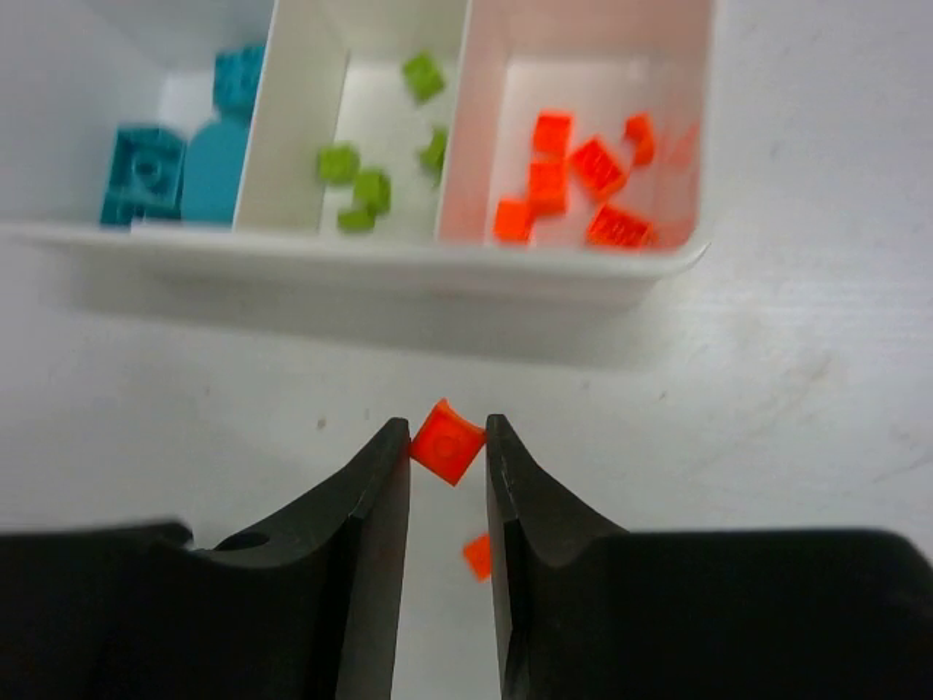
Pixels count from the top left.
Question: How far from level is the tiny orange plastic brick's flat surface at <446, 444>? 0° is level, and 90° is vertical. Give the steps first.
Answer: Normal (right, down, forward): x=-0.01, y=-0.17, z=-0.99
Up: x=-0.26, y=-0.13, z=-0.96
Result: 14 degrees

